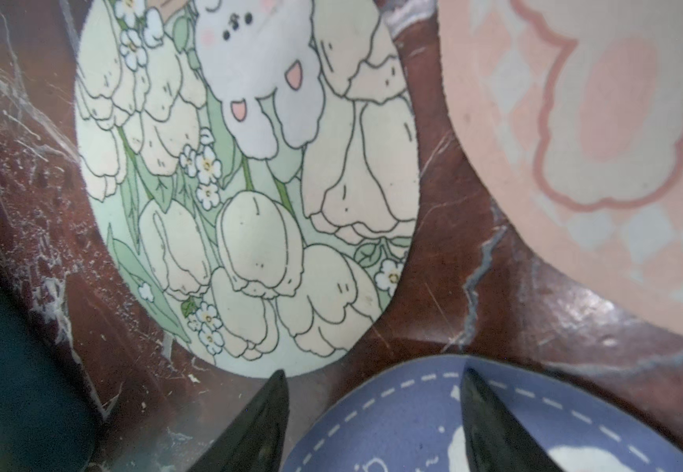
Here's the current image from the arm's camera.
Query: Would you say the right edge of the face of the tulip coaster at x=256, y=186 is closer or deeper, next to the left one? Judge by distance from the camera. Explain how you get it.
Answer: Normal (right, down, forward): x=-0.43, y=0.23, z=-0.87
Result: Closer.
